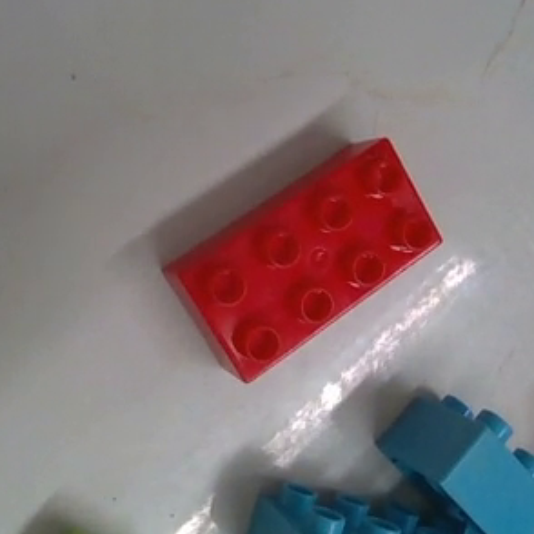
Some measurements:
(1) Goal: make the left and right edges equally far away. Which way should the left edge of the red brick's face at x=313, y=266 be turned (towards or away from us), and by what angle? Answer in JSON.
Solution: {"turn": "away", "degrees": 22}
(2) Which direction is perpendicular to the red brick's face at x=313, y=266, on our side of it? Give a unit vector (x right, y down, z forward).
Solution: [0.32, 0.00, -0.95]
